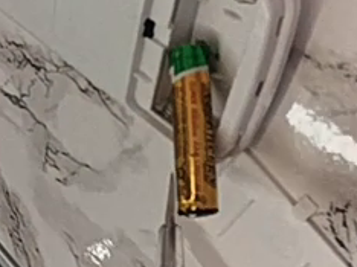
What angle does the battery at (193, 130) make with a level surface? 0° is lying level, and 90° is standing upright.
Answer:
20°
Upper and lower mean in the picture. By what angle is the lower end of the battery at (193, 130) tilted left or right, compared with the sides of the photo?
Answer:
Right by 4°
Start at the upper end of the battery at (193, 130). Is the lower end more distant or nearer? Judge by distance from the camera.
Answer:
Nearer
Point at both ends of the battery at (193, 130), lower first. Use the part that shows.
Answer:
(199, 216) and (187, 44)
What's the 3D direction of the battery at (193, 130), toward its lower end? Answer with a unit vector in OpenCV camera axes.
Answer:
(0.07, 0.97, -0.24)
